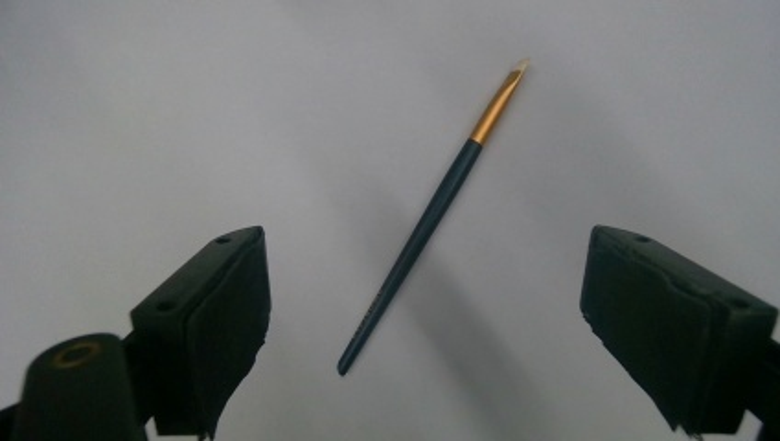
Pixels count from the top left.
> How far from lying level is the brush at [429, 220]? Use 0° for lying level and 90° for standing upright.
1°
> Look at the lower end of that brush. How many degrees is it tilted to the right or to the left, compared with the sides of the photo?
30° to the left
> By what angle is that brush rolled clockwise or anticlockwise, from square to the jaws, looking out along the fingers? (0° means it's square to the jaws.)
32° clockwise
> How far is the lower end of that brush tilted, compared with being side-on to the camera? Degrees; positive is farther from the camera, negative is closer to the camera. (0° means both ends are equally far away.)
-5
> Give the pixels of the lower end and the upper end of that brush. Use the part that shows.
[339, 373] and [523, 60]
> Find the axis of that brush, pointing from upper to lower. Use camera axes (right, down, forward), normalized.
(-0.51, 0.86, -0.02)
